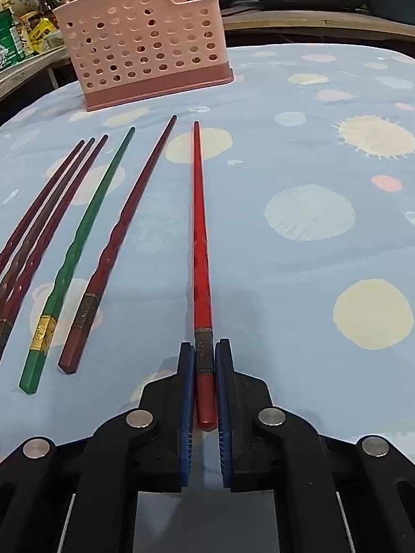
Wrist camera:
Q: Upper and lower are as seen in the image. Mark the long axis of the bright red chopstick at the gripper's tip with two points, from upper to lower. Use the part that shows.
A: column 196, row 121 and column 206, row 431
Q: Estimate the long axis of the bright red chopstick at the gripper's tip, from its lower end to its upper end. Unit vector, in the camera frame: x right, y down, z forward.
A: (-0.04, -0.73, 0.68)
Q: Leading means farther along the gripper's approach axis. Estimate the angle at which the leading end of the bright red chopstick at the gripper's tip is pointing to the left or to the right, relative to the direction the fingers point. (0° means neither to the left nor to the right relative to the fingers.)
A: left by 3 degrees
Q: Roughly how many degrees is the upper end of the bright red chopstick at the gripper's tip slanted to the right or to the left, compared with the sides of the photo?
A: left by 2 degrees
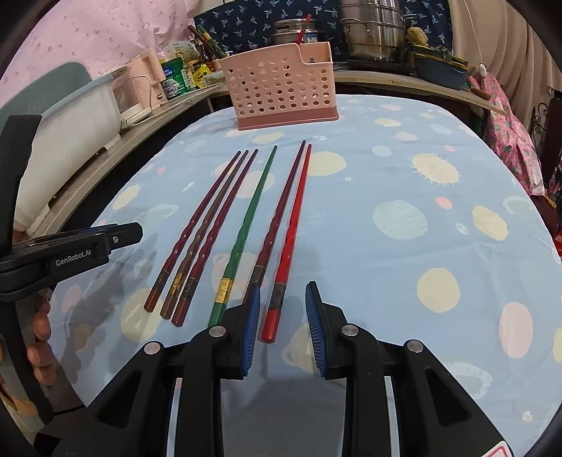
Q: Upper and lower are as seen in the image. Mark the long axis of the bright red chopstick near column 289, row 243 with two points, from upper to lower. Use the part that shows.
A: column 310, row 144 and column 267, row 342
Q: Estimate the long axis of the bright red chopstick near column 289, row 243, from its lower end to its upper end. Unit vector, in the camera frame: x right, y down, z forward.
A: (0.19, -0.74, 0.64)
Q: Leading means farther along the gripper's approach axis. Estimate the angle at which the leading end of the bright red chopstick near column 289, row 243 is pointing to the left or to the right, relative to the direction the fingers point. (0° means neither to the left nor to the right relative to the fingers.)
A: right by 13 degrees
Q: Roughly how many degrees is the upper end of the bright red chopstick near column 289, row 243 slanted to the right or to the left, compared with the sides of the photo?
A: right by 12 degrees
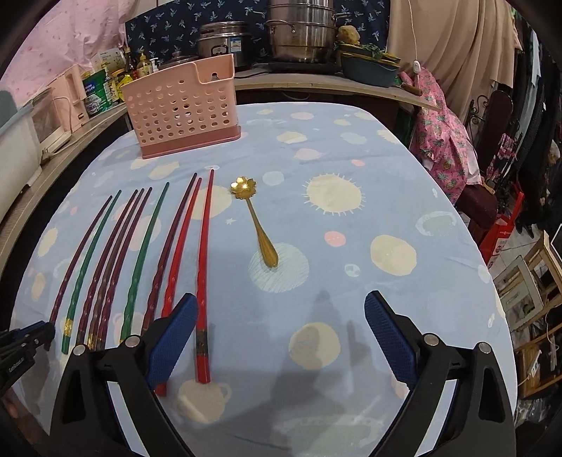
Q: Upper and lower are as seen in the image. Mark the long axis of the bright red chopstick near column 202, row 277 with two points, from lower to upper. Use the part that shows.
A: column 204, row 383 and column 212, row 170
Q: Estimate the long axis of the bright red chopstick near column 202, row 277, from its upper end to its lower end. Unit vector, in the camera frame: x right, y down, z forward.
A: (0.16, 0.74, -0.65)
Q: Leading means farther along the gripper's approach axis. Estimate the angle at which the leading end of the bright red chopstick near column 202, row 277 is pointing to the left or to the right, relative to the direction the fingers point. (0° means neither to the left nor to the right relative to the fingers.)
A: left by 11 degrees
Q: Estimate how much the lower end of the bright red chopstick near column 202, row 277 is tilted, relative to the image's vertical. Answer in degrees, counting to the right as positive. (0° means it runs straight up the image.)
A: -2
